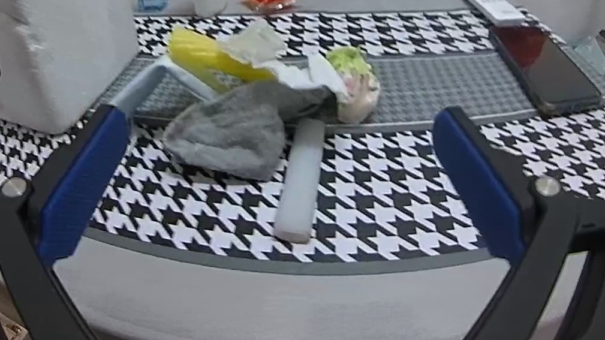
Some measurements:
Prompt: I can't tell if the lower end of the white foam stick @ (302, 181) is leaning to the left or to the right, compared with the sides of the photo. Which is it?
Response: left

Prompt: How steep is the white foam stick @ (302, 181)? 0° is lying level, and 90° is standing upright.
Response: 1°

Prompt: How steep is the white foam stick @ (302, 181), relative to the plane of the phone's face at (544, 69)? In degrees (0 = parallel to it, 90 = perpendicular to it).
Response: 1°

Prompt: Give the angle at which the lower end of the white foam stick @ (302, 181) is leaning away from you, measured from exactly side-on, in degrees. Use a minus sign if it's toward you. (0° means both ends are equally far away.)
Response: -41

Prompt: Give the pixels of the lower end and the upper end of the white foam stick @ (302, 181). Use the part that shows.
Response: (290, 242) and (312, 118)

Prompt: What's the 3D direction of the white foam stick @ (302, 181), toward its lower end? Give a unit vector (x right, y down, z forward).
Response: (-0.12, 0.74, -0.66)

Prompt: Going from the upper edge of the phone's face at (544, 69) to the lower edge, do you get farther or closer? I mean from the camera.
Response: closer

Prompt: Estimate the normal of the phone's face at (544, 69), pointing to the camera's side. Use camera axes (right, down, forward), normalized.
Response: (-0.03, -0.68, -0.73)

